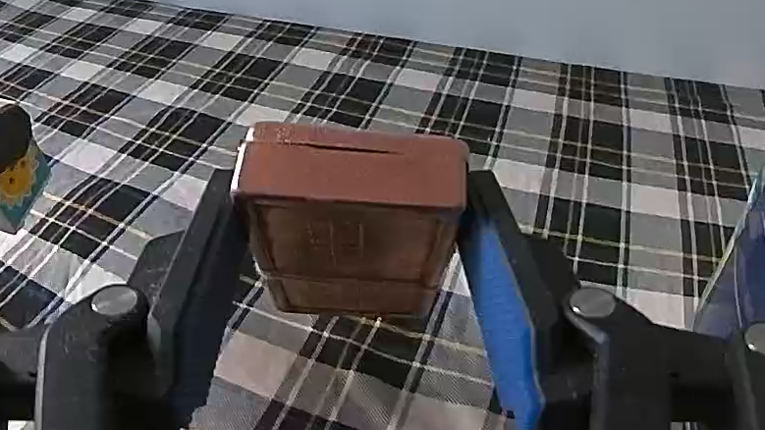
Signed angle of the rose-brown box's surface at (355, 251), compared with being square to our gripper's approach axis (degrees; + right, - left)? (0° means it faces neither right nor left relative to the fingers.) -5
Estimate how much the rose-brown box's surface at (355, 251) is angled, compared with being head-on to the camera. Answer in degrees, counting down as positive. 63
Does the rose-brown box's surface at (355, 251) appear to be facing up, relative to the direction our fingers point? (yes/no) no
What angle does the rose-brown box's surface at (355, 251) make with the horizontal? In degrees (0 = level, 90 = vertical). 74°
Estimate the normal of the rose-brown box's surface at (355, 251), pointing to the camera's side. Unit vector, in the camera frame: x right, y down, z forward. (-0.04, 0.86, -0.51)
